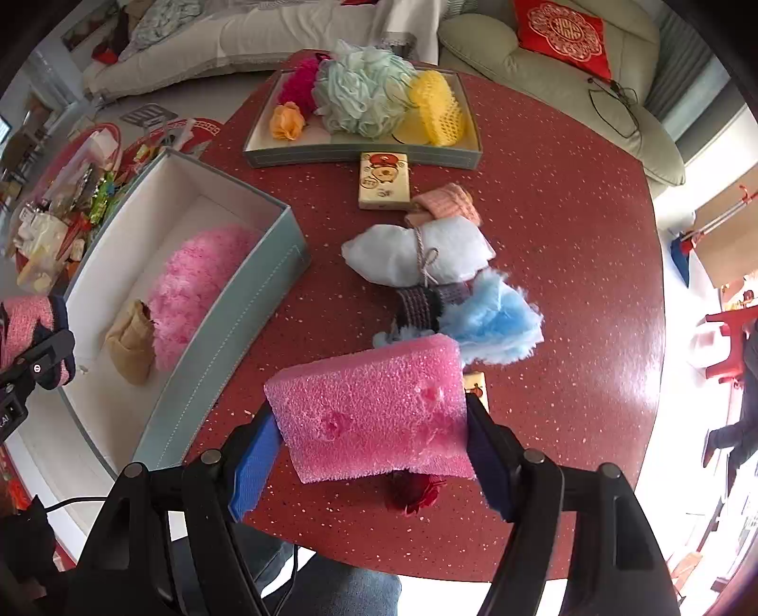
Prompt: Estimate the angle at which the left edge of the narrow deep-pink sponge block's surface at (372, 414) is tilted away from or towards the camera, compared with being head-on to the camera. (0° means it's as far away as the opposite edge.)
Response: 2° away from the camera.

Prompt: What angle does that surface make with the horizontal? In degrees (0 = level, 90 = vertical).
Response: 16°.

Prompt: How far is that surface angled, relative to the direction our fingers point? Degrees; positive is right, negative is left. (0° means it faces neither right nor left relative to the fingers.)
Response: -2

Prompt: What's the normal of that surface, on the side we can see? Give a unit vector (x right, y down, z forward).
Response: (-0.01, 0.03, -1.00)

